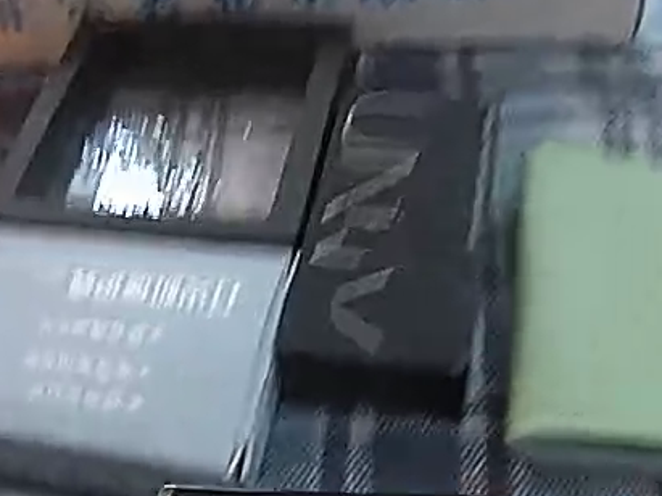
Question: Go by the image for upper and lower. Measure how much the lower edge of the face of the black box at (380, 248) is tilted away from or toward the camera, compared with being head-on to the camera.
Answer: 39 degrees toward

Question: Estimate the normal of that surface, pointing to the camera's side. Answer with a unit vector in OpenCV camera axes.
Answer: [-0.07, -0.63, -0.78]

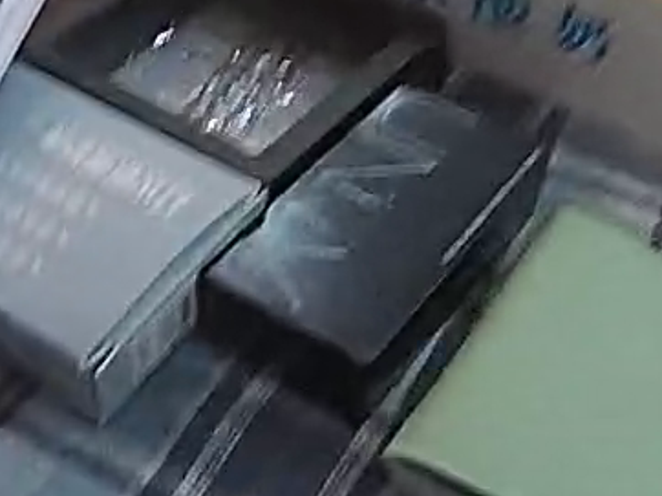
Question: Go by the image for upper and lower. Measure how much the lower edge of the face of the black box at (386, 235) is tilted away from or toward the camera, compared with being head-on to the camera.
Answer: 44 degrees toward

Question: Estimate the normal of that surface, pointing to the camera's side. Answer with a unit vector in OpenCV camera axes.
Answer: [0.08, -0.69, -0.72]

